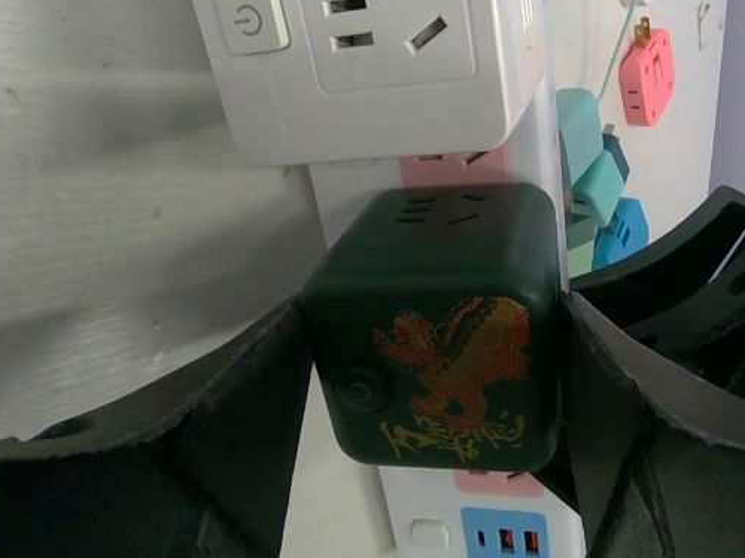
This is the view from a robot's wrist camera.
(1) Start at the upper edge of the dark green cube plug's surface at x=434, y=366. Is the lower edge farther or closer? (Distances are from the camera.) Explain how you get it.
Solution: Normal (right, down, forward): [-0.29, 0.46, -0.84]
Result: farther
